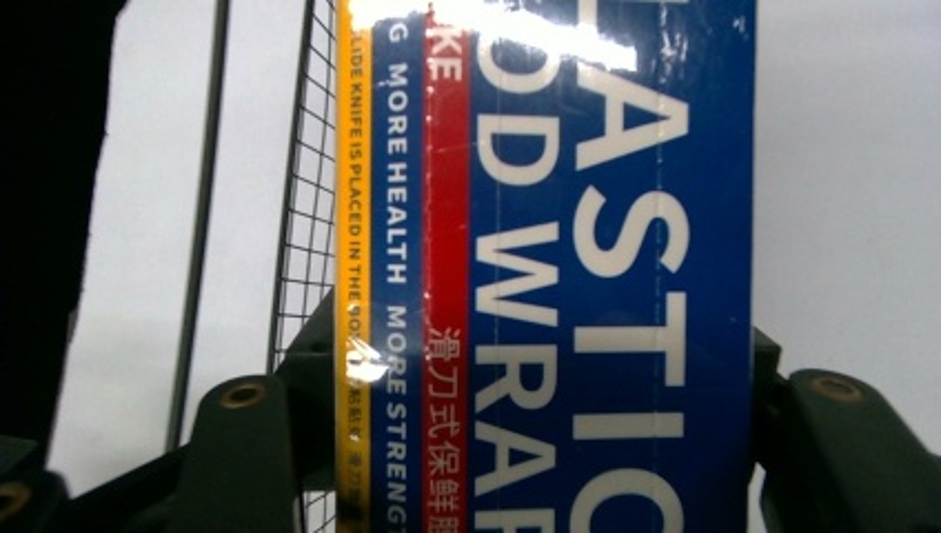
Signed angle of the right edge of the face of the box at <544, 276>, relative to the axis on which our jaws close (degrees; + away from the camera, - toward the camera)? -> -1
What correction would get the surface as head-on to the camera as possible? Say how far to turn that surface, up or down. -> turn it up by 4°
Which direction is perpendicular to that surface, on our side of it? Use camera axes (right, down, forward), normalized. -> [0.00, 0.05, -1.00]
